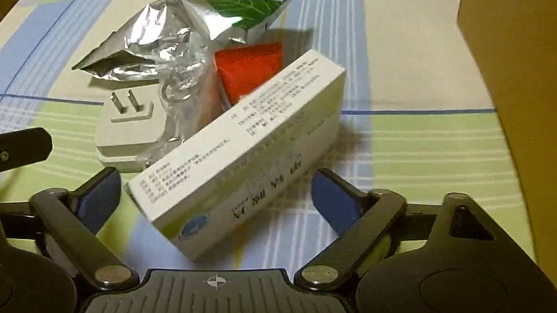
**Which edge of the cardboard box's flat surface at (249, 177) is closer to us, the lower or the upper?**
The upper edge.

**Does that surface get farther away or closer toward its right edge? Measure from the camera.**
Farther away.

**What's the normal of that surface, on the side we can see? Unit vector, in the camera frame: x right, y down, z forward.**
[0.68, 0.61, -0.42]

